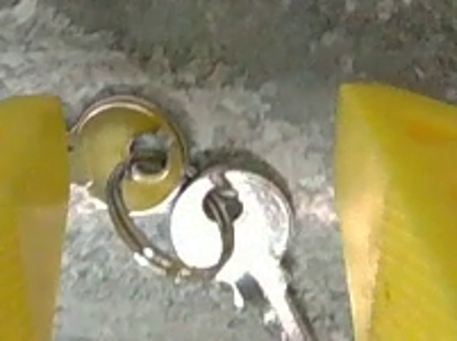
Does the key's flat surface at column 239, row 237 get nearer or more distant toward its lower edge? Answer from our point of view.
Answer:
More distant.
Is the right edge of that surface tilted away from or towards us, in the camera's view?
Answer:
Towards.
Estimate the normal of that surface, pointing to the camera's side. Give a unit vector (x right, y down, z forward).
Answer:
x=-0.14, y=0.54, z=-0.83
